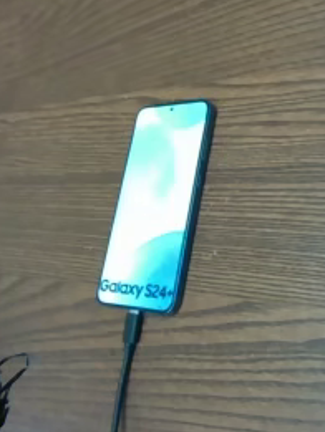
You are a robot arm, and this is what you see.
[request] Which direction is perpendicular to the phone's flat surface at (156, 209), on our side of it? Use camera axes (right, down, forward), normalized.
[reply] x=-0.65, y=-0.24, z=-0.72
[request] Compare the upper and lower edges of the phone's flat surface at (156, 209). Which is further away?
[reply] the upper edge
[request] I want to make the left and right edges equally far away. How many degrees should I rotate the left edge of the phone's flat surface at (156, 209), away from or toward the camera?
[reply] turn it toward the camera by 43 degrees
